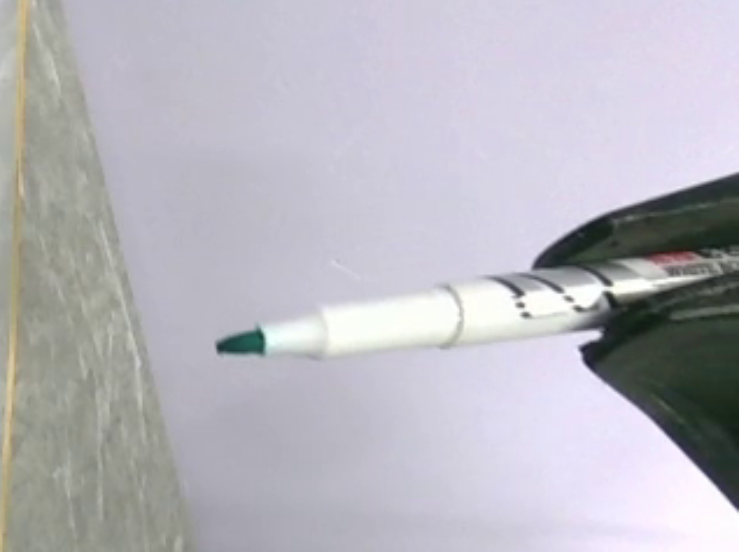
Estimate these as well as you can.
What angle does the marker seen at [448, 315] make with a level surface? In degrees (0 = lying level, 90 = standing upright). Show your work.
Ends: right [738, 269]; left [218, 351]
Axis, left to right (right, down, forward): x=0.87, y=-0.10, z=0.49
Up: x=0.97, y=-0.23, z=-0.01
Result: 59°.
